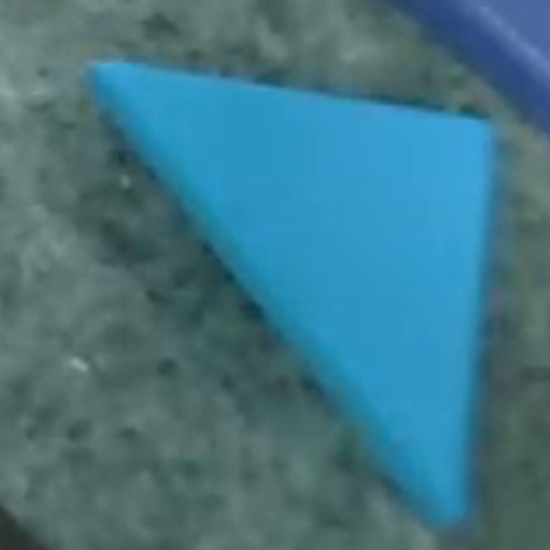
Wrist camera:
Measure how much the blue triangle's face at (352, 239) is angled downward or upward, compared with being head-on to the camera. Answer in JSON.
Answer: {"direction": "up", "degrees": 7}
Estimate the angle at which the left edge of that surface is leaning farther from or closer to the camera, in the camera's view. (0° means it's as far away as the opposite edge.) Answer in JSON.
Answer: {"direction": "closer", "degrees": 13}
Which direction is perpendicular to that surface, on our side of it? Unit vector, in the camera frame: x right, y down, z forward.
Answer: (0.18, -0.09, -0.98)
